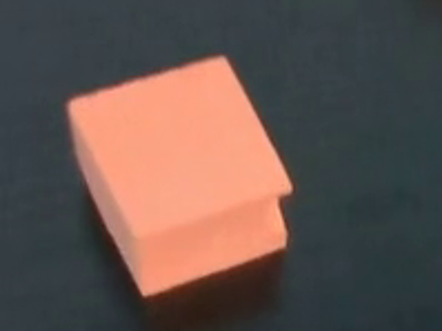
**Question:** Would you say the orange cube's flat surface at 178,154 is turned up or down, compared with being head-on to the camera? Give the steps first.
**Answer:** Normal (right, down, forward): x=0.03, y=-0.48, z=-0.88
Result: up

